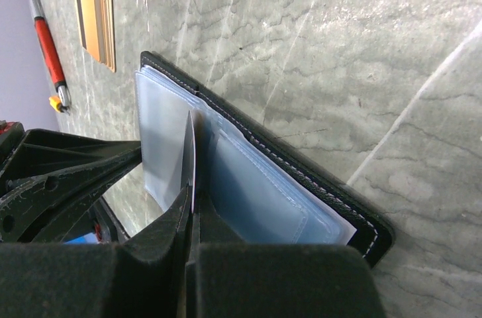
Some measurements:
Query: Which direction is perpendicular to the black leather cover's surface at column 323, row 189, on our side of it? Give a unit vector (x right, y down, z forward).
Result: x=-0.69, y=0.09, z=-0.72
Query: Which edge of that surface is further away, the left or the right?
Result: the left edge
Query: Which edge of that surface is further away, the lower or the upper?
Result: the lower edge
